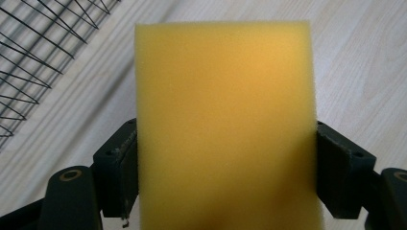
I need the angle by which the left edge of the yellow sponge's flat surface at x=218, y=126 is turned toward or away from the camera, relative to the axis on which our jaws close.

2 degrees toward

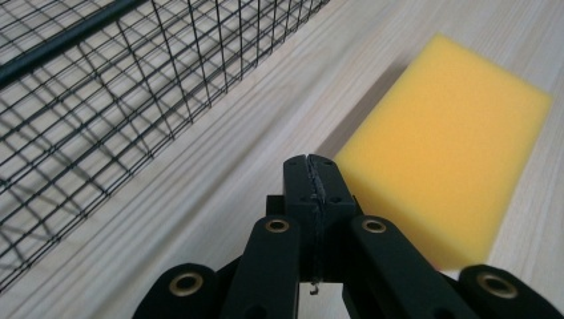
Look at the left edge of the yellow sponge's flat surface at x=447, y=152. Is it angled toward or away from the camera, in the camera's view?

Toward

